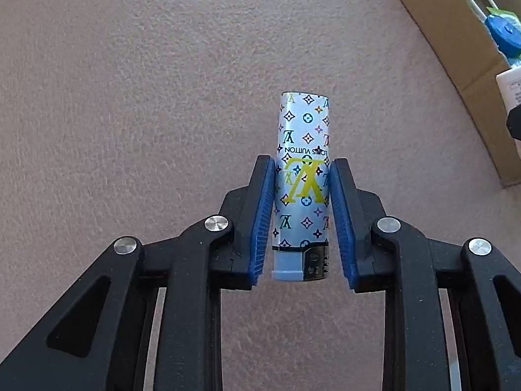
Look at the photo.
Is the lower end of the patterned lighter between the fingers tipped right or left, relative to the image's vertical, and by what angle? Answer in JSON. {"direction": "left", "degrees": 2}
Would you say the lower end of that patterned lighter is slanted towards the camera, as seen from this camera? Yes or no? Yes
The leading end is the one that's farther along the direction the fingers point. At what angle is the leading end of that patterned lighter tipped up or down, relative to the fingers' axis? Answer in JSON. {"direction": "up", "degrees": 47}
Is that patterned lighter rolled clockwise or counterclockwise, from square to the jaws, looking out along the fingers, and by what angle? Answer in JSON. {"direction": "clockwise", "degrees": 3}
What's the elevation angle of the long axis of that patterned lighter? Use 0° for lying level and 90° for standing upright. 3°
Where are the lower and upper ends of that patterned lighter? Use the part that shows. <297, 281> and <305, 92>
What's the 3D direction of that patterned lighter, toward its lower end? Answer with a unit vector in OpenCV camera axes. (-0.08, 0.99, -0.11)
